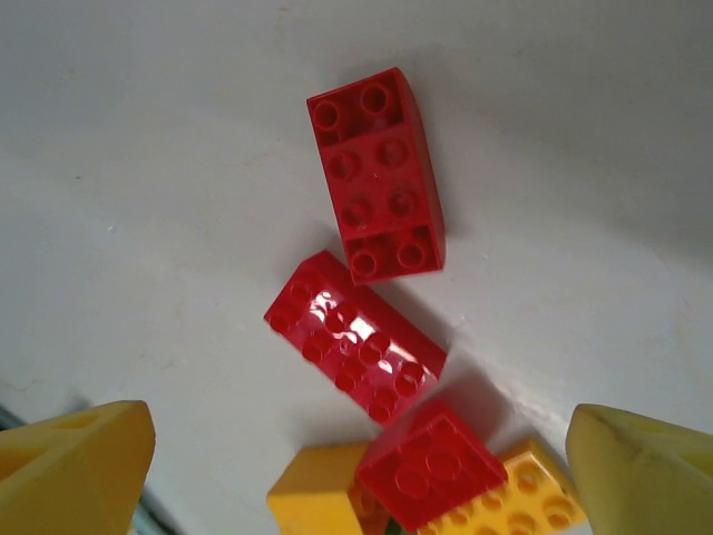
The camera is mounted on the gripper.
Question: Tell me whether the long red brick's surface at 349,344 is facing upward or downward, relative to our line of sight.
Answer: down

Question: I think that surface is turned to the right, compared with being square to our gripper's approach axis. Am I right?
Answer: nope

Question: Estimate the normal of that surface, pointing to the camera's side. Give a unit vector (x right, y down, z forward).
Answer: [-0.32, 0.22, -0.92]

